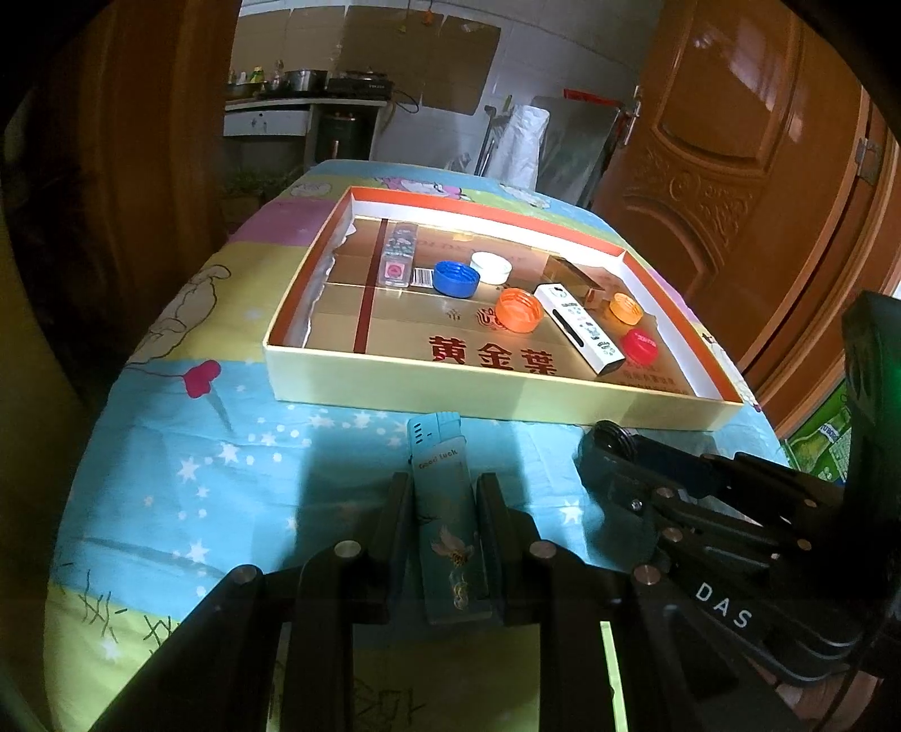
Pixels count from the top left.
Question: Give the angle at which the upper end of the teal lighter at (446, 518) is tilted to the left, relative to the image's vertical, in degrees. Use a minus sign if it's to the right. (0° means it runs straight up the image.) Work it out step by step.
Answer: Ends: upper (436, 413); lower (458, 622)
Result: 6

